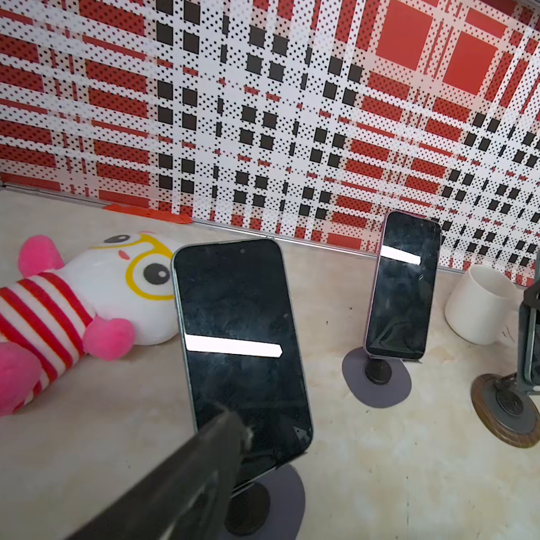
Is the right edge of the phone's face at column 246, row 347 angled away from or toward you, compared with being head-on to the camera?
away
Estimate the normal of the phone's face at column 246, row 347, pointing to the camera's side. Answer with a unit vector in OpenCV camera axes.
(0.29, -0.16, -0.95)
